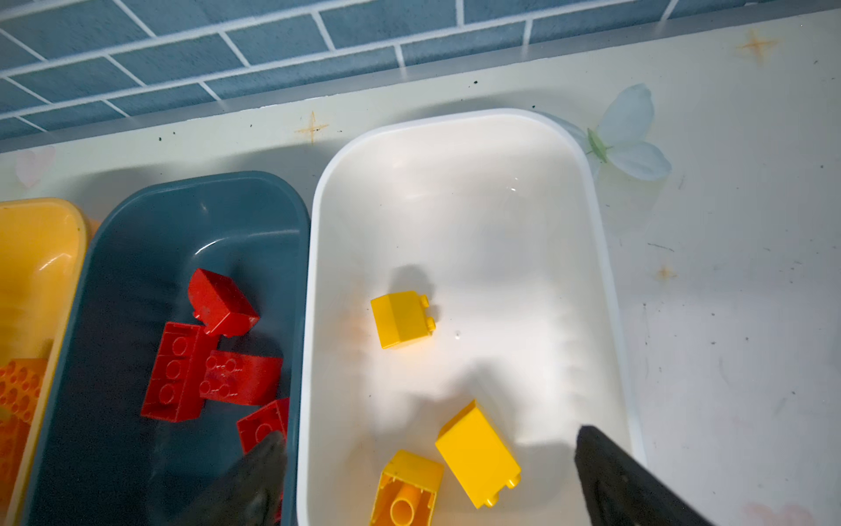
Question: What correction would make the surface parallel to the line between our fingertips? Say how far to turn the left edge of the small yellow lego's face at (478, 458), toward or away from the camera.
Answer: turn it toward the camera by 8°

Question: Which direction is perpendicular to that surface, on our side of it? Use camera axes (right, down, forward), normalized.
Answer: x=-0.15, y=-0.29, z=-0.95

